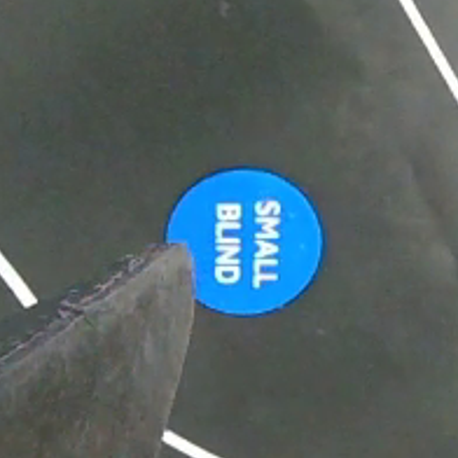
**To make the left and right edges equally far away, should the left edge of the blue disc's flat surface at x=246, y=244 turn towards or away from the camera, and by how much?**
turn it 3° towards the camera

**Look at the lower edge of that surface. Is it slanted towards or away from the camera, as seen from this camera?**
away

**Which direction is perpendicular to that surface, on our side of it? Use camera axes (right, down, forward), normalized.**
x=-0.08, y=0.29, z=-0.95

